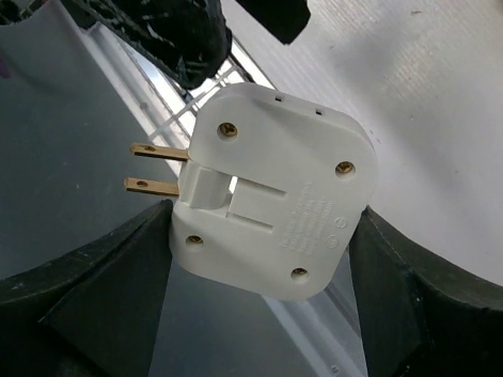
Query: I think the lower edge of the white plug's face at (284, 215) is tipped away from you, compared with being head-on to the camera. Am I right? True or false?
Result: true
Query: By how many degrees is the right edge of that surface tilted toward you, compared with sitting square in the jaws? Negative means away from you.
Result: 2
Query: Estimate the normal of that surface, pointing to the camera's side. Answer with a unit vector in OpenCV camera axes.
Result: [-0.10, 0.44, -0.89]
